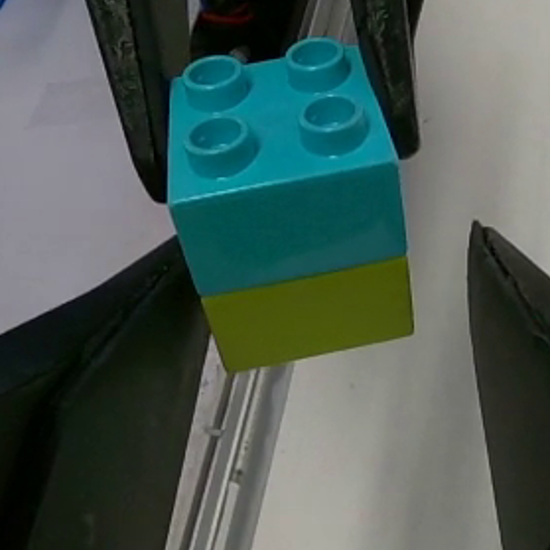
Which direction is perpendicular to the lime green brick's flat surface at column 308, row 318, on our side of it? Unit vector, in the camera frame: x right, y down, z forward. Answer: [0.03, 0.73, -0.68]
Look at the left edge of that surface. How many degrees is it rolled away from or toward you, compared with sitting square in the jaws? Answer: 8 degrees toward
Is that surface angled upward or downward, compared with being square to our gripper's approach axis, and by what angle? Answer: 12 degrees up
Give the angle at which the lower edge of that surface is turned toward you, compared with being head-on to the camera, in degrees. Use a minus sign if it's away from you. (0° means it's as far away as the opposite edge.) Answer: -50
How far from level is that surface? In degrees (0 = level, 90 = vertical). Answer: 76 degrees
